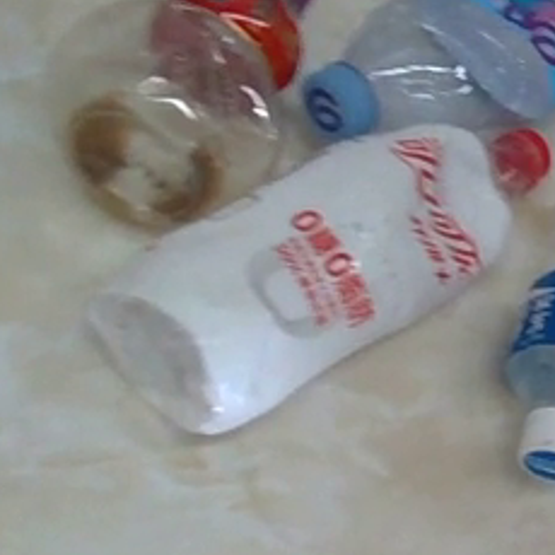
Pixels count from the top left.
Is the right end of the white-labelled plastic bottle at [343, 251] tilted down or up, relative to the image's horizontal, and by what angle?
Up by 31°

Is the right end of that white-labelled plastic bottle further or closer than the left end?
Further

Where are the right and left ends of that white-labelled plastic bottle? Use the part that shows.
[540, 135] and [127, 380]

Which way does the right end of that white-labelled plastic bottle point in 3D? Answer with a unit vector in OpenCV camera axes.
(0.67, -0.43, 0.61)

